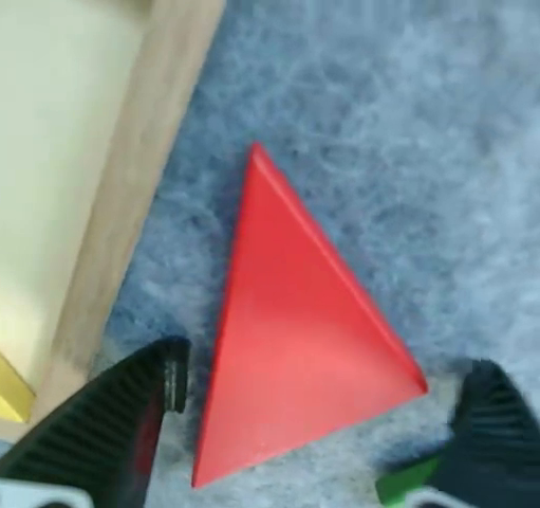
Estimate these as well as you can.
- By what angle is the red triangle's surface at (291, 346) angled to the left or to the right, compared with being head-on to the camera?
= 4° to the right.
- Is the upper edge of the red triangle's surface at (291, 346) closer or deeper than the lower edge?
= Closer.
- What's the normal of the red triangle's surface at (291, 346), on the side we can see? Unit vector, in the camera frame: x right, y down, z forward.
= [0.03, 0.47, -0.88]
